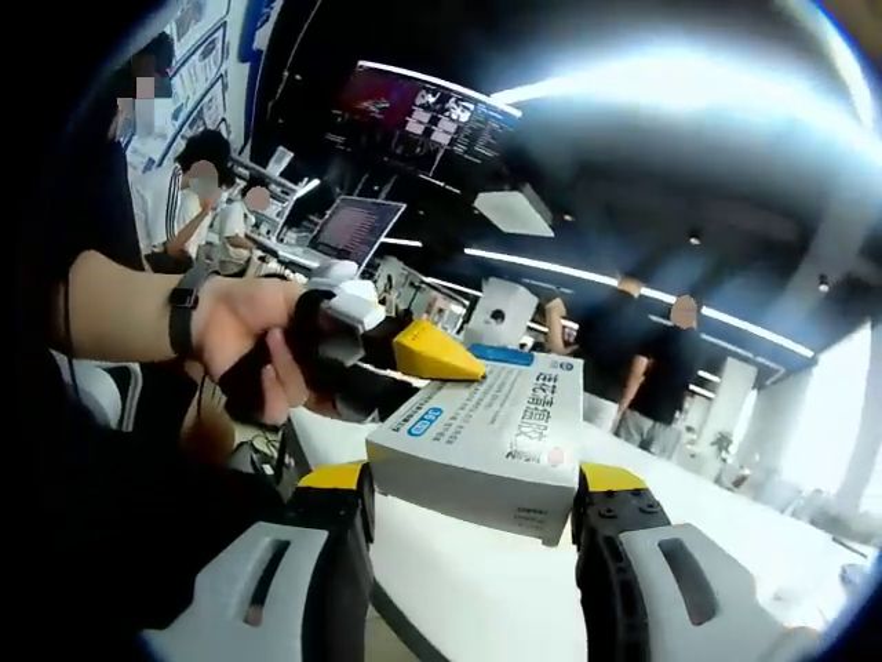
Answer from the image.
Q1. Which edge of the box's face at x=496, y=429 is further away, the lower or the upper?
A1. Upper.

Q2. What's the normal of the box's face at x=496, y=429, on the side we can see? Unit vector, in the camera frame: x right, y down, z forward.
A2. (-0.04, -0.95, -0.31)

